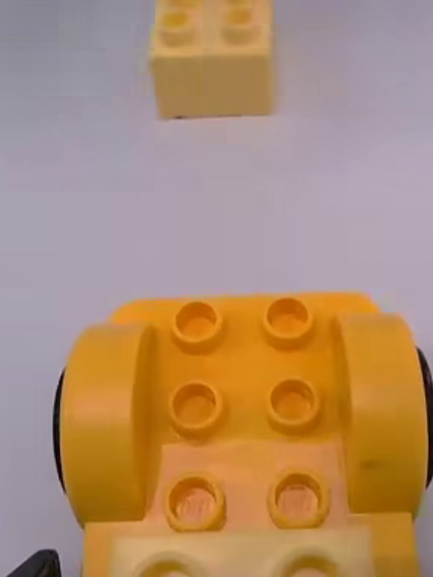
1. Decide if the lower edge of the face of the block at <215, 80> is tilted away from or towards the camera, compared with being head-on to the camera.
away
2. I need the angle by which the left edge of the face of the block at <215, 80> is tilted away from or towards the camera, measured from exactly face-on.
away by 3 degrees
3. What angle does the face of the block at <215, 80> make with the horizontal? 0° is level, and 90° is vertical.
83 degrees
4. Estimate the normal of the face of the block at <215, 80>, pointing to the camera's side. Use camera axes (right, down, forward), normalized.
x=-0.03, y=0.74, z=-0.67
